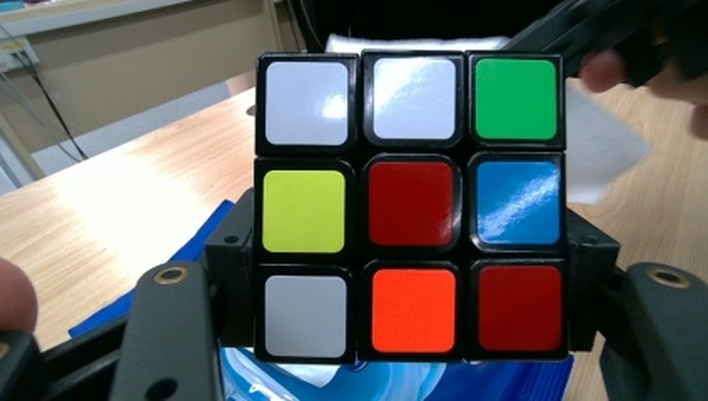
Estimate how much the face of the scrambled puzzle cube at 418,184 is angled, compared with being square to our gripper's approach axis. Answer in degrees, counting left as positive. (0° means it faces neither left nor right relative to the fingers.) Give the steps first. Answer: Normal (right, down, forward): [-0.05, 0.03, -1.00]
Fingers: [0.00, -0.32, 0.95]
Result: 3
